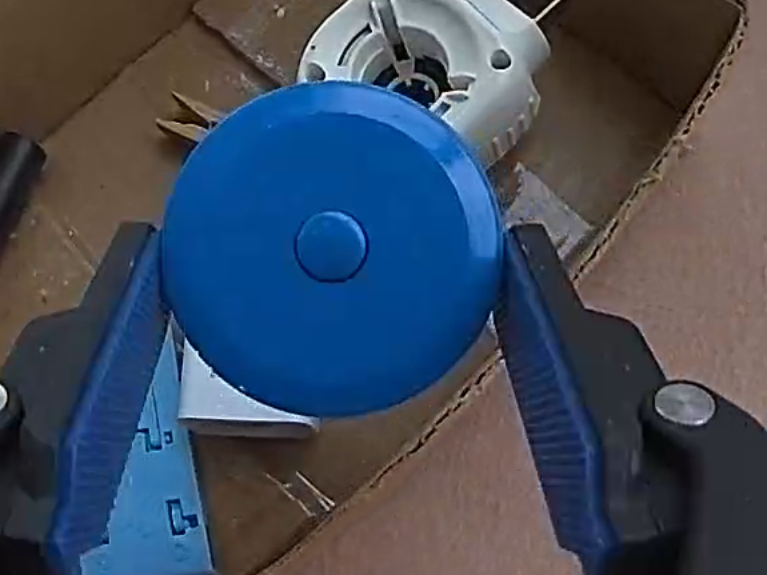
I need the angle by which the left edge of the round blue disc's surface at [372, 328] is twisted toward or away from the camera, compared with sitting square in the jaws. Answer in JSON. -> {"direction": "away", "degrees": 3}
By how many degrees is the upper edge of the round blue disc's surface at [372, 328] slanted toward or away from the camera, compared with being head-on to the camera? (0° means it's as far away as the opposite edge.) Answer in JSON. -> {"direction": "toward", "degrees": 6}
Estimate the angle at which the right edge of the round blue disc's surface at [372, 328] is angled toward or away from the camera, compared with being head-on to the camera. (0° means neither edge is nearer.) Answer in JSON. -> {"direction": "none", "degrees": 0}
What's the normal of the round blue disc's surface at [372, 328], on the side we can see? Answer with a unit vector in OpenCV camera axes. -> x=0.01, y=0.06, z=-1.00
